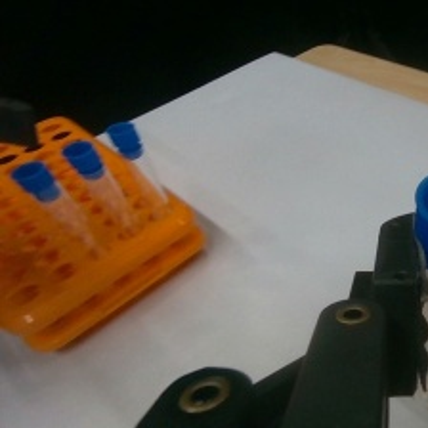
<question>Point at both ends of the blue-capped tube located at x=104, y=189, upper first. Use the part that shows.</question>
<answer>x=72, y=142 and x=134, y=233</answer>
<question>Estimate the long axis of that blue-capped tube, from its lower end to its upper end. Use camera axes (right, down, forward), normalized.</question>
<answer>x=-0.23, y=-0.63, z=-0.74</answer>
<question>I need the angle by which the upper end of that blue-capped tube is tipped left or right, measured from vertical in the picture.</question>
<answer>Left by 34 degrees</answer>
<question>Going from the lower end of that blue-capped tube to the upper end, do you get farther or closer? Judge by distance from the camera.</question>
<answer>Closer</answer>
